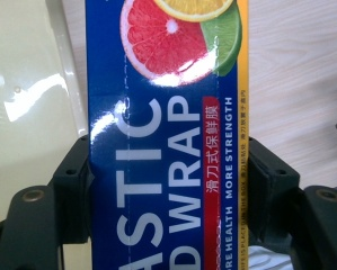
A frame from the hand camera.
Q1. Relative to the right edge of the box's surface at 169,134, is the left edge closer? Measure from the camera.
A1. yes

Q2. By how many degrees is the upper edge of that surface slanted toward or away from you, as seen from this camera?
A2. 0°

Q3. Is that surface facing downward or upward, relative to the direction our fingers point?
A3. up

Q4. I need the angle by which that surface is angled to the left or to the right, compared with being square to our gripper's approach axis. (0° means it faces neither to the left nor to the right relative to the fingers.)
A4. right by 2°

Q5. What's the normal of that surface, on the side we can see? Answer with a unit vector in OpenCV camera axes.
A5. [0.15, 0.01, -0.99]

